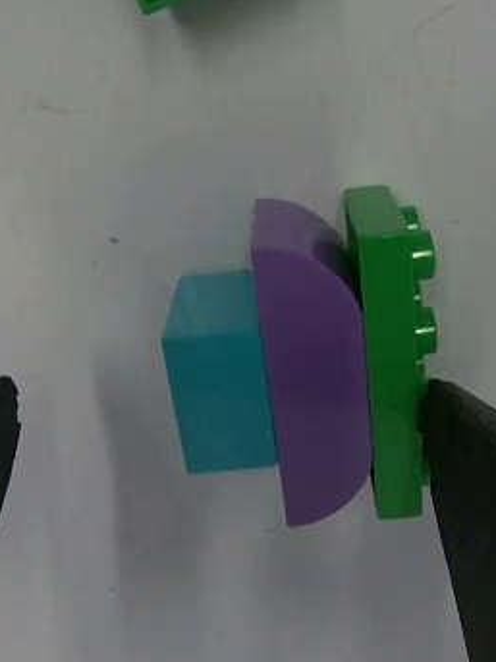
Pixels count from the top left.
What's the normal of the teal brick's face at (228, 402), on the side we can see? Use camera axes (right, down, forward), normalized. (-0.09, 0.42, -0.90)
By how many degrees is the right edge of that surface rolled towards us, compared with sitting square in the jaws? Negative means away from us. 5
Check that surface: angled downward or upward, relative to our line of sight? Down
